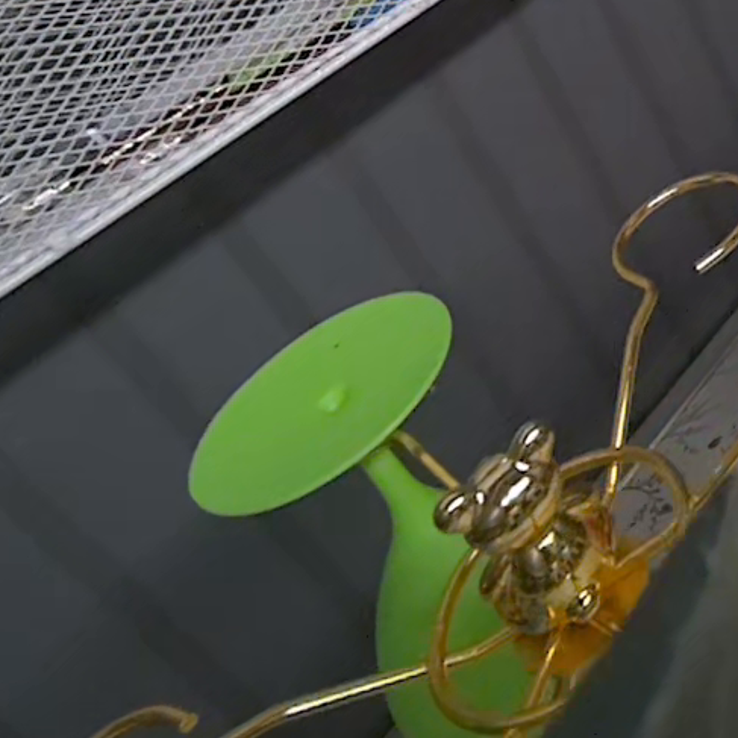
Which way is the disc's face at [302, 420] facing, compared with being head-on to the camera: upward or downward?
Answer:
Upward
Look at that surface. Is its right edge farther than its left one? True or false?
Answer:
False
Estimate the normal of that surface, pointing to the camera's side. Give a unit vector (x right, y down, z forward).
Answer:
[-0.49, -0.67, -0.56]
